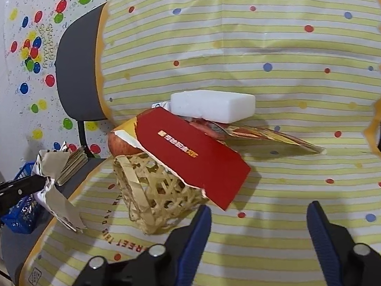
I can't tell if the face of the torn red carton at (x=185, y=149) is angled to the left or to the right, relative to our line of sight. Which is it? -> right
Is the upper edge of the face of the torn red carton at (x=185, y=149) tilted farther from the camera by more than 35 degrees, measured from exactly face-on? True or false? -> true
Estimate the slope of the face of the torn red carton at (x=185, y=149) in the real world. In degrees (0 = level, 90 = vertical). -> 29 degrees
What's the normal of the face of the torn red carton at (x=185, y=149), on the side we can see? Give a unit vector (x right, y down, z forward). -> x=0.23, y=-0.71, z=-0.66
